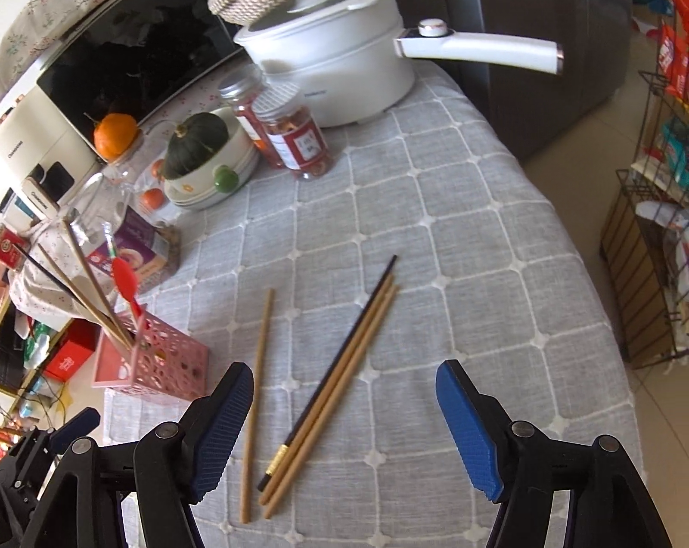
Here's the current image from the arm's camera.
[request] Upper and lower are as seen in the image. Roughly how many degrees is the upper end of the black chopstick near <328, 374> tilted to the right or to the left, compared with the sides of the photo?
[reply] 31° right.
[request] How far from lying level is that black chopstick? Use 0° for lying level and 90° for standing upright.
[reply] 1°.
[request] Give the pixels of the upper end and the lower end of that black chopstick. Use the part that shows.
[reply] <396, 255> and <257, 489>
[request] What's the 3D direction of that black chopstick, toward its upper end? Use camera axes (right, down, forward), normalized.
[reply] x=0.49, y=-0.81, z=0.31
